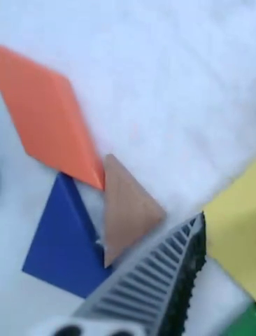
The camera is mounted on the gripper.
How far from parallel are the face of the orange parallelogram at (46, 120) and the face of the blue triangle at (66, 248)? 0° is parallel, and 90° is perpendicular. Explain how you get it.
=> Normal (right, down, forward): [-0.33, 0.16, -0.93]
Other normal: [-0.30, 0.15, -0.94]
Result: 2°
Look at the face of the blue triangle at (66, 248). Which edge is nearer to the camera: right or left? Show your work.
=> Normal (right, down, forward): [-0.30, 0.15, -0.94]
Result: the right edge
